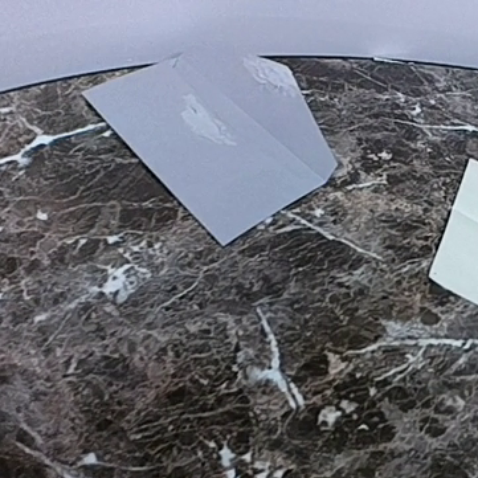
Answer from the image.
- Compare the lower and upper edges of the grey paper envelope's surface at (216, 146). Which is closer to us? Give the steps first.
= Normal (right, down, forward): [0.12, -0.60, -0.79]
Result: the lower edge
